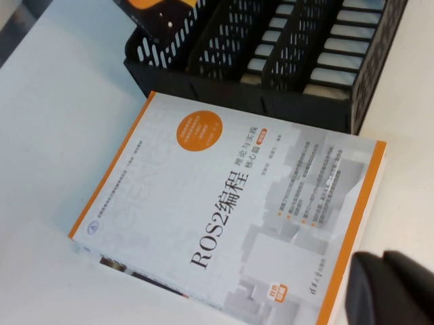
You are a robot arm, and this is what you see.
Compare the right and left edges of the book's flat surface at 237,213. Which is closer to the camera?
right
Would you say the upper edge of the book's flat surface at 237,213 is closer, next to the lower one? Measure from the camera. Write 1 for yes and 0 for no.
0
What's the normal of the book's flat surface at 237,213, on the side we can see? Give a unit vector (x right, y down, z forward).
[-0.28, -0.46, -0.84]
